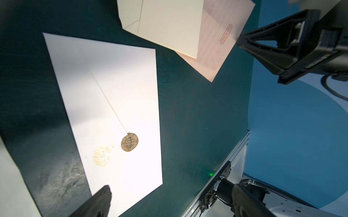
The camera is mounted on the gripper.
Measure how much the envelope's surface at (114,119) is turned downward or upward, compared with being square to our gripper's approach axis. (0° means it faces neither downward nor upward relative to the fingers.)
Upward by 8°.
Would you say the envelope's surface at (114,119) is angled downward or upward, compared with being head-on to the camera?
Downward.
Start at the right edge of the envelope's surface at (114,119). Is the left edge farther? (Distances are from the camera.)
No.
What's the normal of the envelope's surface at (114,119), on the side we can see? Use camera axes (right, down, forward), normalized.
[0.68, 0.19, -0.71]
